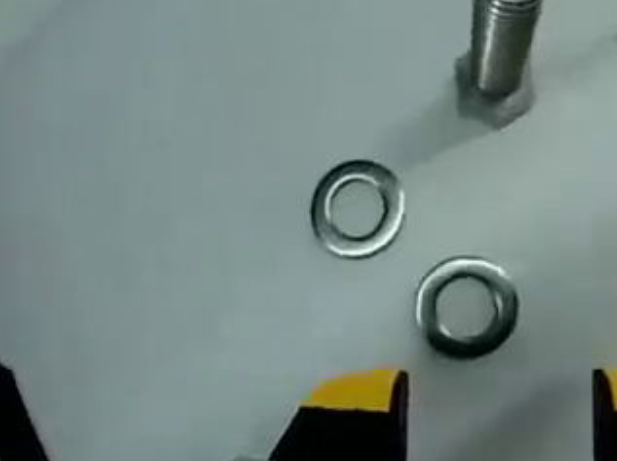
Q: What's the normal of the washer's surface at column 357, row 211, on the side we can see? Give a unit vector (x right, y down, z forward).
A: (-0.37, -0.14, -0.92)
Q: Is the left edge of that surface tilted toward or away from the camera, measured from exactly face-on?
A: Away from the camera
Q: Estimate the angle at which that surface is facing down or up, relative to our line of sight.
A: 11° up
